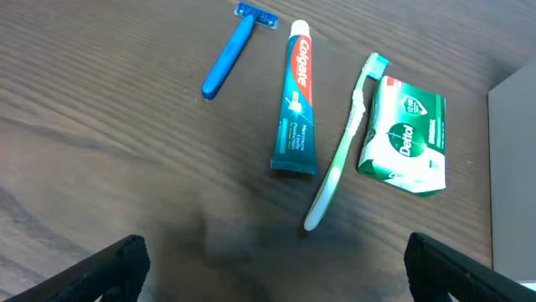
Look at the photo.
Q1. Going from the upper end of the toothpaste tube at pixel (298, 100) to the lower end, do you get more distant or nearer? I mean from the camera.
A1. nearer

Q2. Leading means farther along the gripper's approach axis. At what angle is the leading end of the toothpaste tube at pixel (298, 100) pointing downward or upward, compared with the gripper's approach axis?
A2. 42° upward

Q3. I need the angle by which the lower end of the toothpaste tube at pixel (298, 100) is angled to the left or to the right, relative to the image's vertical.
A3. 2° to the left

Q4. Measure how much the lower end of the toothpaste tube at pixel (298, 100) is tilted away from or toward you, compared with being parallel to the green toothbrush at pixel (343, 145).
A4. 9° away from me

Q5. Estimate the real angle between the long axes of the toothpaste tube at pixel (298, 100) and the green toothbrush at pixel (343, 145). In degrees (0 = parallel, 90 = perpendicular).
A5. 22°

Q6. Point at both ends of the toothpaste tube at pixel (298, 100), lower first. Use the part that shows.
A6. (296, 172) and (300, 20)

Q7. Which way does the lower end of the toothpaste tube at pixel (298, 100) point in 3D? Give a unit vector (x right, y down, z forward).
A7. x=-0.06, y=0.93, z=-0.37

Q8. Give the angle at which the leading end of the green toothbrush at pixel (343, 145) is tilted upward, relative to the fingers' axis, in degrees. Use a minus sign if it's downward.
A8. 32

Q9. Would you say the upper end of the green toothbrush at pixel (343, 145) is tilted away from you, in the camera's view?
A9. yes

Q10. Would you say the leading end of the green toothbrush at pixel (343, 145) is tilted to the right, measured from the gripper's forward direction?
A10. yes

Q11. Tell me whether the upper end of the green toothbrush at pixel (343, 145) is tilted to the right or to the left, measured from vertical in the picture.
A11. to the right

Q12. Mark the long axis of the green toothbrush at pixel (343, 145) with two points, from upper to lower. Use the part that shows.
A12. (374, 52) and (313, 233)

